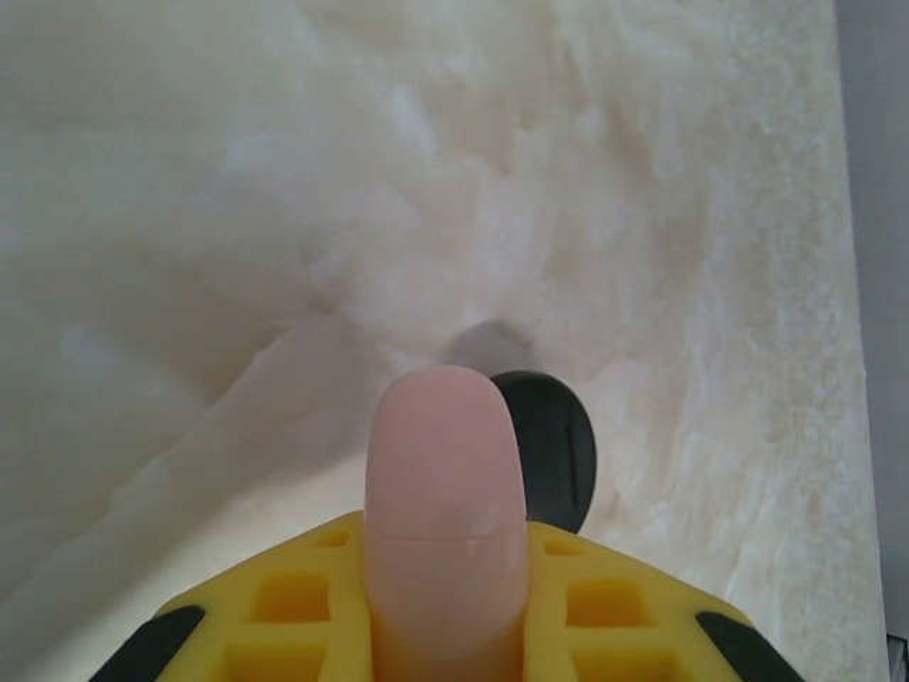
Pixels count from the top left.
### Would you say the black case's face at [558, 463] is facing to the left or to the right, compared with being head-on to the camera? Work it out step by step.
Normal (right, down, forward): (0.66, -0.06, -0.75)
Result: to the right

